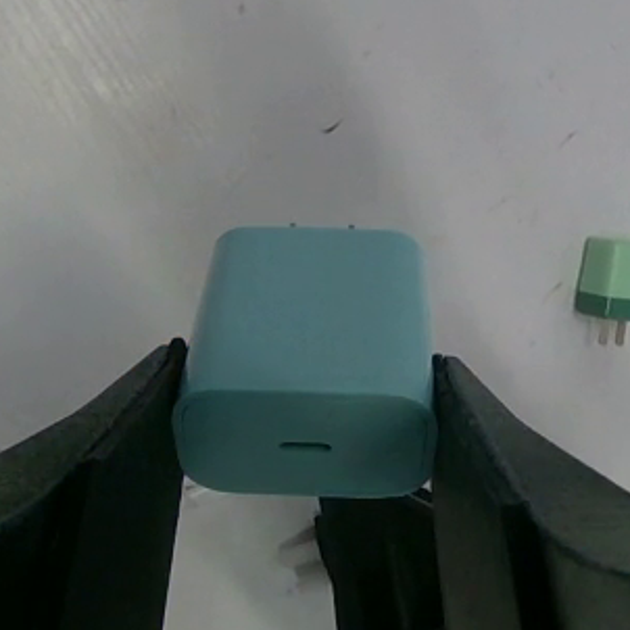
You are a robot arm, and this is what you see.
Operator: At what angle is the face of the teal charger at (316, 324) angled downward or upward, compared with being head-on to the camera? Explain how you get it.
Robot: Normal (right, down, forward): (0.02, -0.75, -0.66)
Result: 48 degrees up.
